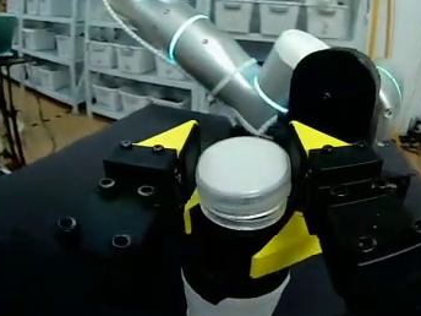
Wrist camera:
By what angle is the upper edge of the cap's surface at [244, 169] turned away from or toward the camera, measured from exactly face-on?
40° away
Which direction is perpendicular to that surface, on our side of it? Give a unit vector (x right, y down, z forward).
(-0.10, -0.67, -0.73)
